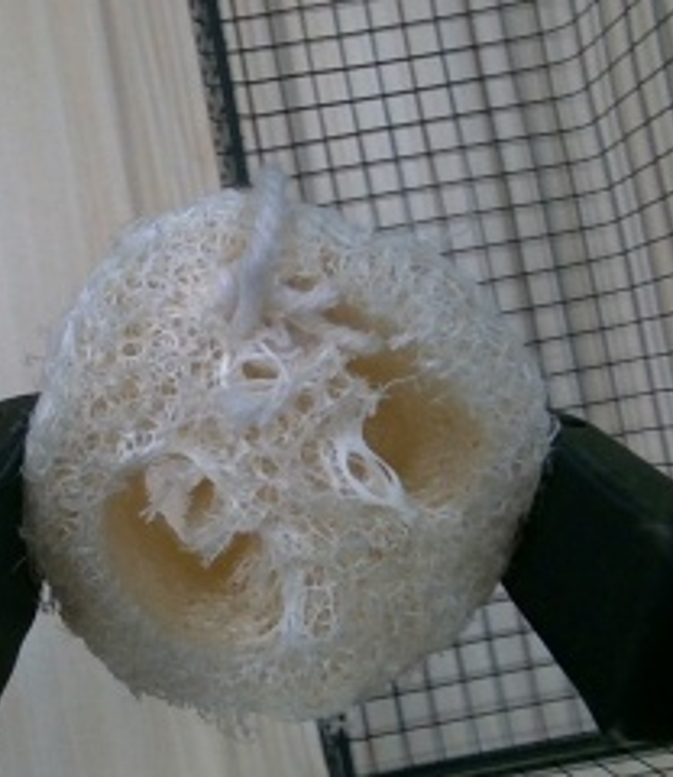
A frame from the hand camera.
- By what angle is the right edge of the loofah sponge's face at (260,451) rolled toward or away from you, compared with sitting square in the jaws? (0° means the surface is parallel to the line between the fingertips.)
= 0°
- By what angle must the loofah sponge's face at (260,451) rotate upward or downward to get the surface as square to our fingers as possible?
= turn it 8° downward
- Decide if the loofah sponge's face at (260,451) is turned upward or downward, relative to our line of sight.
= downward
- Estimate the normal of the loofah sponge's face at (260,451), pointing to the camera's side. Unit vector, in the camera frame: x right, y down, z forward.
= (0.19, 0.17, -0.97)
